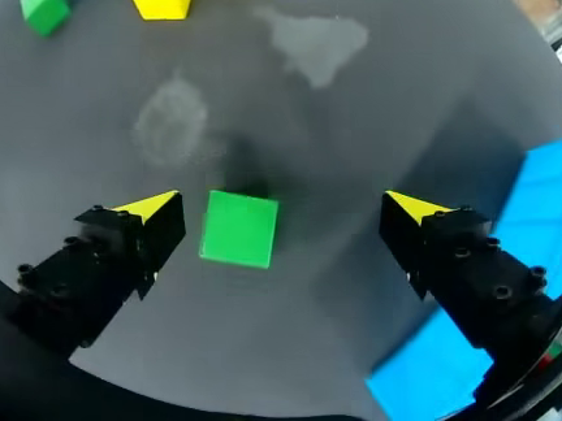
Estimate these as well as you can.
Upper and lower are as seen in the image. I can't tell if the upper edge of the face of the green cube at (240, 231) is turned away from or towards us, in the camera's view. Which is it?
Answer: Towards.
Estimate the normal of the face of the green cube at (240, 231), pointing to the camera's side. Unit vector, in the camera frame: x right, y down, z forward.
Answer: (0.09, 0.07, -0.99)
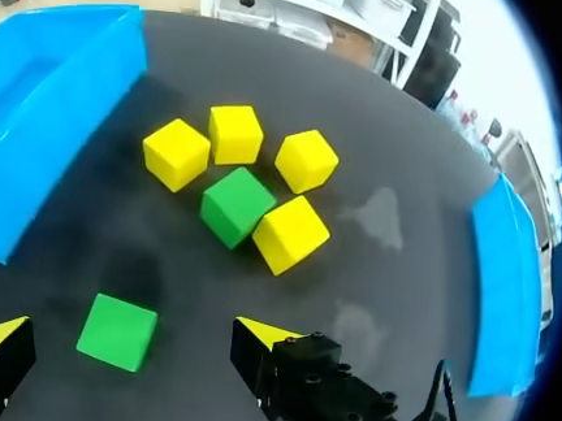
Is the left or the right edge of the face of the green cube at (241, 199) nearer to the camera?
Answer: Left.
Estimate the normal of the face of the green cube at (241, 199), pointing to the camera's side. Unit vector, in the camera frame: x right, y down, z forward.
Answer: (0.36, -0.42, -0.83)
